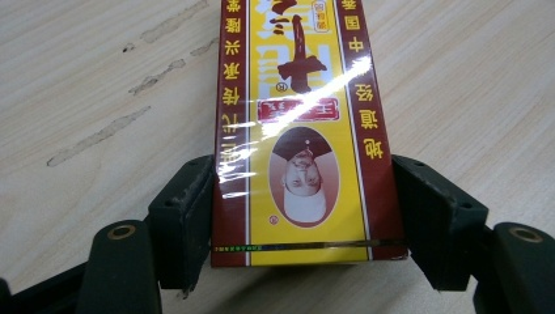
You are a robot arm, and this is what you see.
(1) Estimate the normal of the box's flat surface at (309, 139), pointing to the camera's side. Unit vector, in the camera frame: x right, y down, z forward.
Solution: (0.00, -0.33, -0.94)
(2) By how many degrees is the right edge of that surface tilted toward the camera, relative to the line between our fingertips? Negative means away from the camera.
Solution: 0
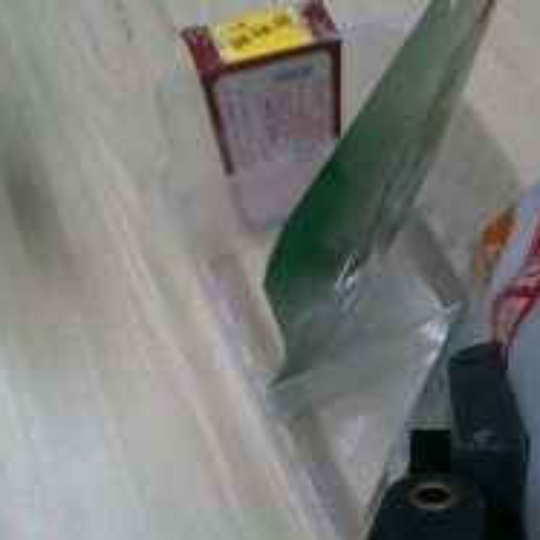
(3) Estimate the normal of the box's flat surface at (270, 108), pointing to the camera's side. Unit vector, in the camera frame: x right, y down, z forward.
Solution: (0.33, 0.81, -0.49)
